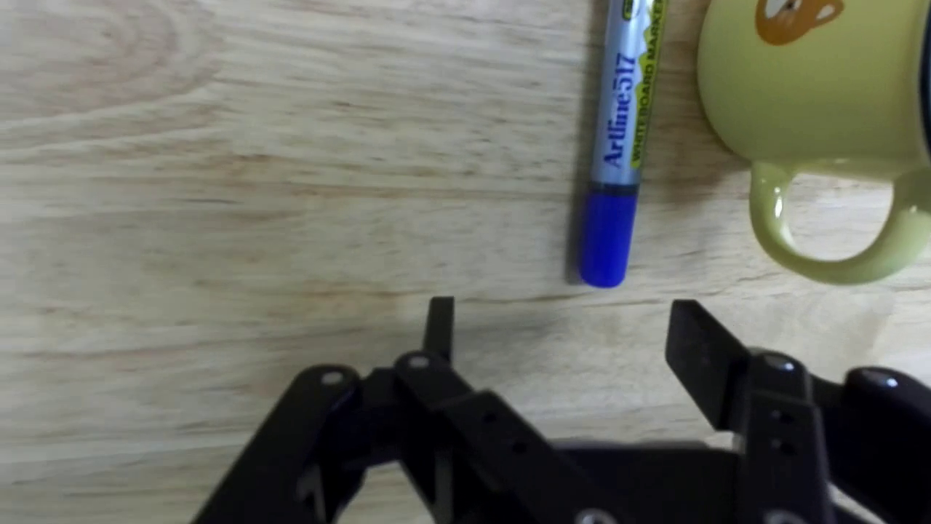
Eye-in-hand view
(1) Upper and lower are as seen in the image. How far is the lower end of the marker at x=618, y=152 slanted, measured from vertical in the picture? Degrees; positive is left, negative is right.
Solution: 7
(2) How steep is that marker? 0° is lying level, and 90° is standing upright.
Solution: 0°
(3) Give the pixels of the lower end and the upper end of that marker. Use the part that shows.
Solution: x=600, y=287 and x=638, y=0
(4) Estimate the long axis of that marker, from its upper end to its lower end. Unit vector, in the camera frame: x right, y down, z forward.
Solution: x=-0.05, y=0.96, z=0.28
